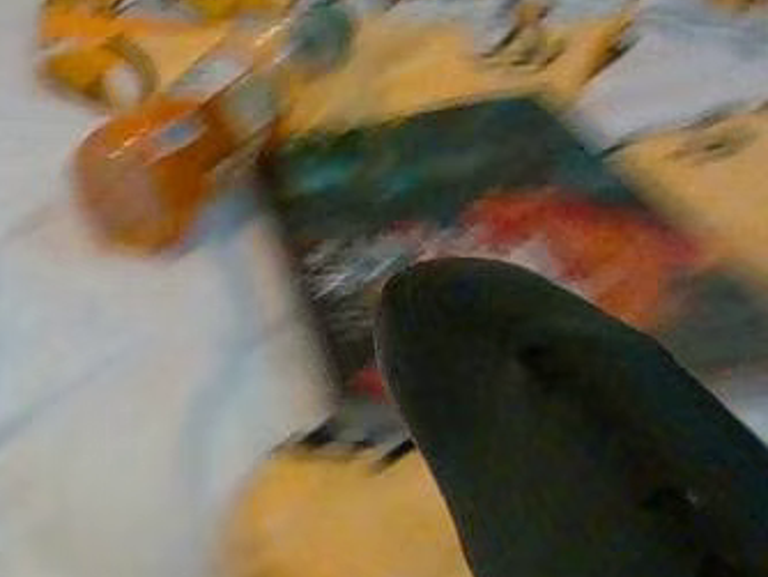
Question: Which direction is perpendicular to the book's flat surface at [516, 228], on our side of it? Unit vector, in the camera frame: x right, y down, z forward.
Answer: x=0.01, y=-0.83, z=-0.56

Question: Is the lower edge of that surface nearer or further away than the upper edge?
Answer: Nearer.

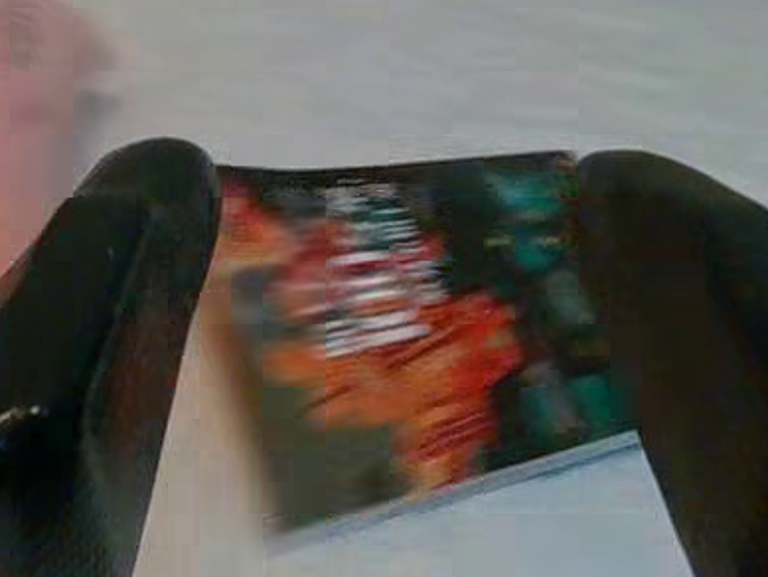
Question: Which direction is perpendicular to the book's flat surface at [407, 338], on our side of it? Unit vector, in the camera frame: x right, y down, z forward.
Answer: x=0.23, y=-0.66, z=-0.71

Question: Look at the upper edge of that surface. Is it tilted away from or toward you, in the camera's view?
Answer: Away.

